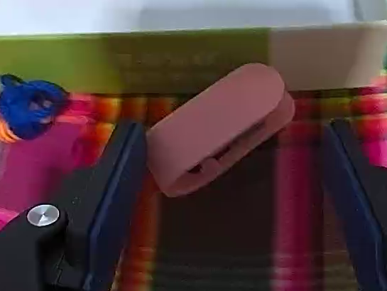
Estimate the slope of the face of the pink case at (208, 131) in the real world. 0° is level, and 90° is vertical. 6°
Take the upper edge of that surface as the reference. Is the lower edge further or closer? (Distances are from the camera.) closer
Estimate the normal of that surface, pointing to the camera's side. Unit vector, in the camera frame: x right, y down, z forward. (-0.26, -0.34, -0.91)
